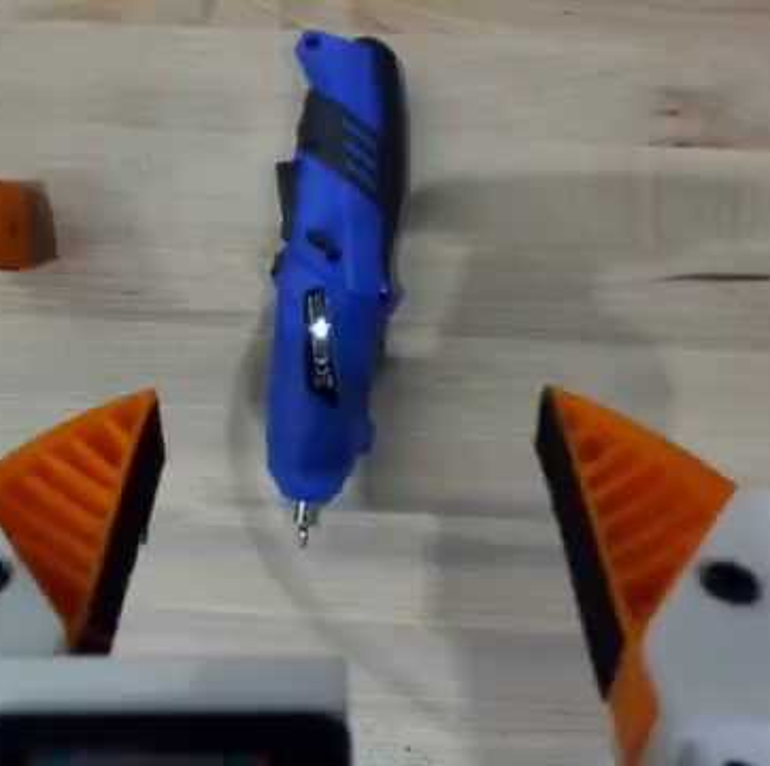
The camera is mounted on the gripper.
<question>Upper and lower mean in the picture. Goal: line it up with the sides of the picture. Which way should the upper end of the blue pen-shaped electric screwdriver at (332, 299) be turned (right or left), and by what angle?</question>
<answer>Turn it 7 degrees left</answer>
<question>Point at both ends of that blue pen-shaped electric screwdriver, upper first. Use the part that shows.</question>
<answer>(367, 38) and (300, 545)</answer>
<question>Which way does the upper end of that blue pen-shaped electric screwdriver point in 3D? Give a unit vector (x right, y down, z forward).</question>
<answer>(0.14, -0.99, -0.09)</answer>
